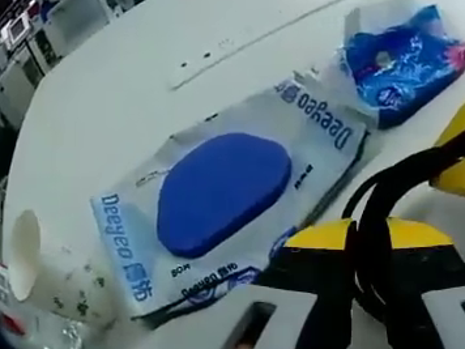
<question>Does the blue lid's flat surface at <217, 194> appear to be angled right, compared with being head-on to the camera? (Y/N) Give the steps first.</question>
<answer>Normal (right, down, forward): (-0.37, -0.49, -0.79)
Result: N</answer>
